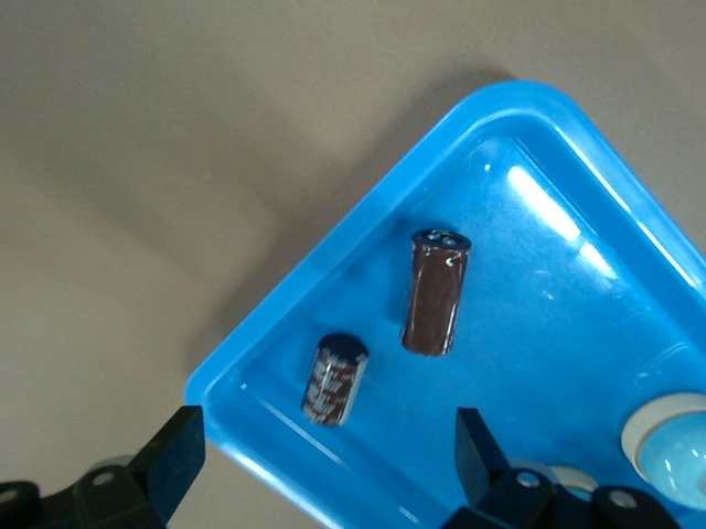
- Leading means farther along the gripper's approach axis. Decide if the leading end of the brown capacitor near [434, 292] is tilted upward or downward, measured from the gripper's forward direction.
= downward
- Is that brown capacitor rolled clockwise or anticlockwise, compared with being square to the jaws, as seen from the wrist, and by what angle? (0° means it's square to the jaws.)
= 4 degrees clockwise
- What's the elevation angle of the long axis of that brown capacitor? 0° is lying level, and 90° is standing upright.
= 1 degree
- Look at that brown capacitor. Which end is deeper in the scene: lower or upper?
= the lower end
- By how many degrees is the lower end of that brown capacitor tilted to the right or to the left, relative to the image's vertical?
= 7 degrees to the left
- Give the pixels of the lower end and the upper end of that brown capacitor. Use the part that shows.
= [426, 355] and [442, 229]
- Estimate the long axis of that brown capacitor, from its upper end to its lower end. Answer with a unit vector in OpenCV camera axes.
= [-0.04, 0.93, 0.37]
